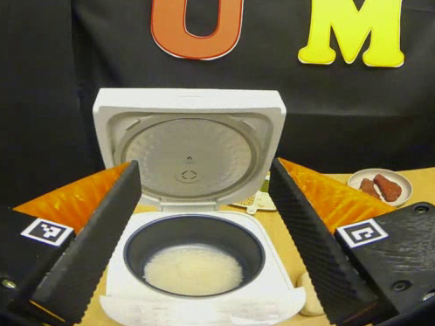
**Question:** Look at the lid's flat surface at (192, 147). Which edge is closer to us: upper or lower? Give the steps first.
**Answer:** Normal (right, down, forward): x=0.10, y=0.76, z=-0.64
Result: The upper edge.

